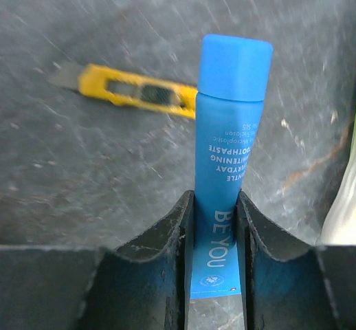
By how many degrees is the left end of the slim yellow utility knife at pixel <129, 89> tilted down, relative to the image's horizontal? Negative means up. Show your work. Ends: left <49, 71>; right <197, 105>
Result: -13
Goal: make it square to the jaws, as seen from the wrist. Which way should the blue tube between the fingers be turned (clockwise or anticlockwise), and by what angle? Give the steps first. Ends: upper <236, 37>; lower <208, 292>
Axis, lower to upper (right, down, forward): [0.01, -0.87, -0.50]
Fingers: [0.08, -0.77, 0.63]
Result: turn it 6° anticlockwise
